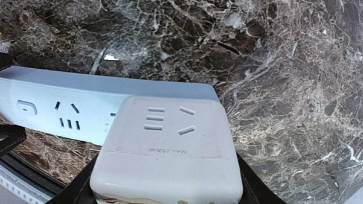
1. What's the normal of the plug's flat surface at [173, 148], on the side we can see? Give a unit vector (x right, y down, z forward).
(0.10, -0.78, -0.61)
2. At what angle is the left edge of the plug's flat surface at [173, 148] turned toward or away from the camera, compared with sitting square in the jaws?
4 degrees toward
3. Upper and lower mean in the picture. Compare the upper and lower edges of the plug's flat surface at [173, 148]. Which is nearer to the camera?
lower
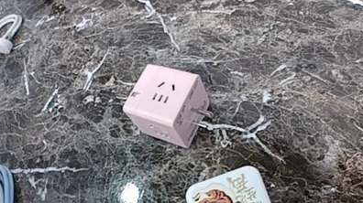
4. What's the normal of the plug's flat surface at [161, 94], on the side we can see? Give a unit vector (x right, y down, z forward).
(-0.27, -0.50, -0.83)
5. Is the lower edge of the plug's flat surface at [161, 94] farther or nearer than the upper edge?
nearer
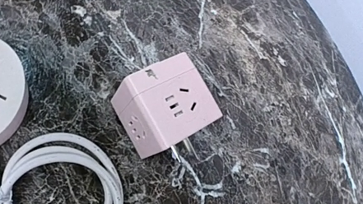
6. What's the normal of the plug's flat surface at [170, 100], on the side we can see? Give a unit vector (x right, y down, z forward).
(0.41, -0.30, -0.86)
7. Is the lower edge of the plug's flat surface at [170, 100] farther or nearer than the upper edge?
nearer
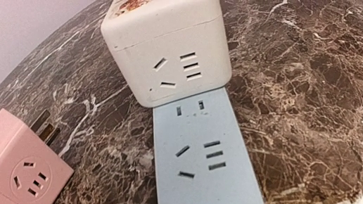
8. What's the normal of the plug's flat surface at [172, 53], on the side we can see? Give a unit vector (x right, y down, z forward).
(0.11, 0.65, -0.75)
